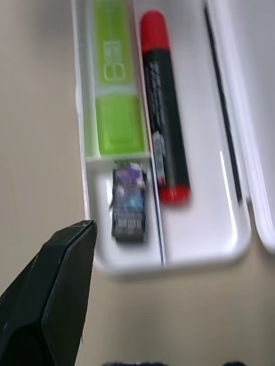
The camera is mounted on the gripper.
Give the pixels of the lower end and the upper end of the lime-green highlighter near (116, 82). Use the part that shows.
(122, 154) and (110, 0)
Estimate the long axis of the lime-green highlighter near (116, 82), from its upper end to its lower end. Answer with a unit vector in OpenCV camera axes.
x=0.08, y=0.94, z=-0.34
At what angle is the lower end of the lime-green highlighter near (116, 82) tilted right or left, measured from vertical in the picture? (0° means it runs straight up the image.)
right by 5 degrees
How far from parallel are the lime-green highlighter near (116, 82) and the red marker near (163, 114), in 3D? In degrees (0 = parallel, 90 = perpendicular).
1 degree
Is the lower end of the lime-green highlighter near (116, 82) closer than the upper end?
yes
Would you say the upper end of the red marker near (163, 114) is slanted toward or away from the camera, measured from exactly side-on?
away
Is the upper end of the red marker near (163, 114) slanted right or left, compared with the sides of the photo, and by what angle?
left by 8 degrees
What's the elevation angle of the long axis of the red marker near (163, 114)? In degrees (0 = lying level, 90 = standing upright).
0 degrees
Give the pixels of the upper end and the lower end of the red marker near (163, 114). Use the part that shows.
(149, 11) and (176, 204)
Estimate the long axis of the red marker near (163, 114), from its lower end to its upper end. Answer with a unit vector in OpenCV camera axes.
x=-0.10, y=-0.94, z=0.33
